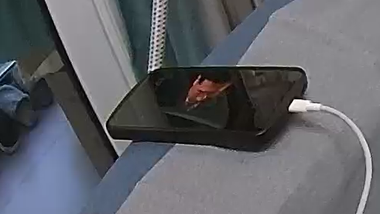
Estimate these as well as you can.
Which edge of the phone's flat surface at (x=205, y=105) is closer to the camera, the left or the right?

right

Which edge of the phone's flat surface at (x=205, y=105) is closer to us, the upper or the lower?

lower

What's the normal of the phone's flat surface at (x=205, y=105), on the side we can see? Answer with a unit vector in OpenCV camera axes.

(-0.36, -0.78, -0.51)

